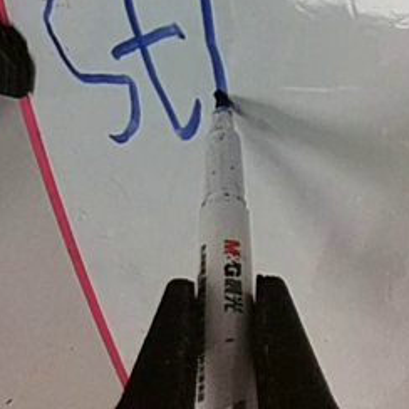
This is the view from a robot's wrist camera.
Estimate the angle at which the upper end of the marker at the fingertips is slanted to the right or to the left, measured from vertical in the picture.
left by 1°

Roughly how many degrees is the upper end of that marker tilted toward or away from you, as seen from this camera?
away by 44°

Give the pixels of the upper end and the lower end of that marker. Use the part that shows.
[222, 91] and [227, 408]

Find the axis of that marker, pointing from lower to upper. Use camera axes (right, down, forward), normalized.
[0.02, -0.72, 0.70]

